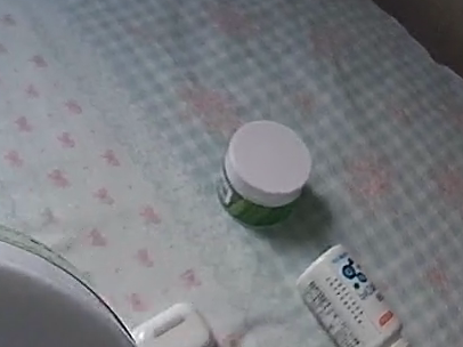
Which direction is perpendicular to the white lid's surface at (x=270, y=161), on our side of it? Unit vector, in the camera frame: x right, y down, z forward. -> (0.24, -0.53, -0.81)
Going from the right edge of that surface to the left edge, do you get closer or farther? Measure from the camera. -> closer
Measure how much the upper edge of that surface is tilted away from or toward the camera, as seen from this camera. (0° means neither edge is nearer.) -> away by 34°
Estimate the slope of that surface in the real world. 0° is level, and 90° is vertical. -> 2°
